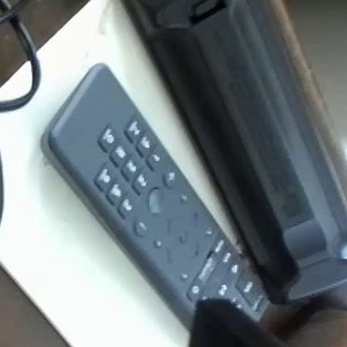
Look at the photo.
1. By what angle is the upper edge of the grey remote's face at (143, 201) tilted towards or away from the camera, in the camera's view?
7 deg towards the camera
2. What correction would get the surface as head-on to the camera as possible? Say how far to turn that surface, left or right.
Turn it 50 deg left
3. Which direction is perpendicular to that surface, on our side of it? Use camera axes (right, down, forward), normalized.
x=0.79, y=0.05, z=-0.61
